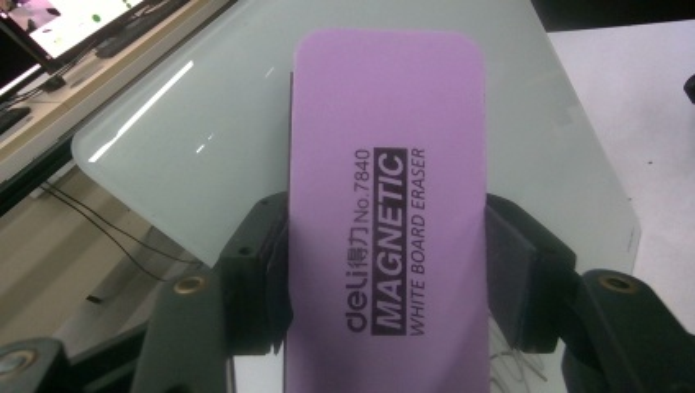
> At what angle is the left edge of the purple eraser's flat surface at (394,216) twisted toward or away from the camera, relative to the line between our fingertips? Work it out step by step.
Normal (right, down, forward): [0.06, -0.06, -1.00]
Line between the fingertips: [1.00, 0.01, 0.00]
Result: Toward by 3 degrees.
